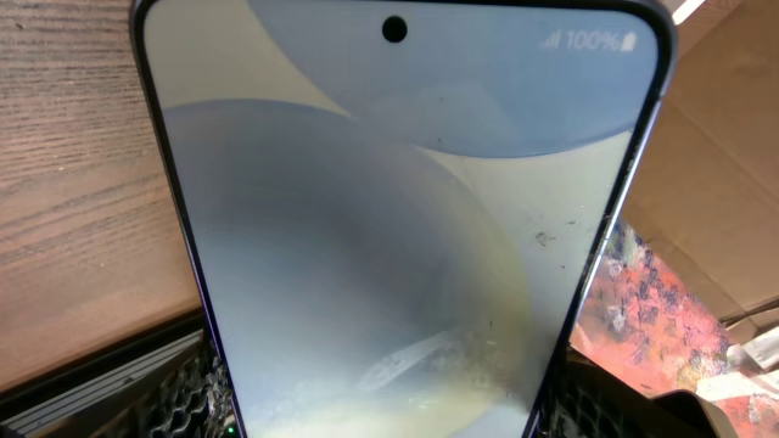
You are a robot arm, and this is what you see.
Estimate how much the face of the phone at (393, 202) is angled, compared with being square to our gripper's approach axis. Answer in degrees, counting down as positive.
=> 4
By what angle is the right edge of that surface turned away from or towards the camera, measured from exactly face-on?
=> Towards by 2 degrees
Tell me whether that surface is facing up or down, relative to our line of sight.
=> Down
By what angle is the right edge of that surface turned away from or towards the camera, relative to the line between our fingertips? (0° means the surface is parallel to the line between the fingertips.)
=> Towards by 2 degrees
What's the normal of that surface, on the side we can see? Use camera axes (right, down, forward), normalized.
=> x=-0.04, y=0.50, z=-0.86
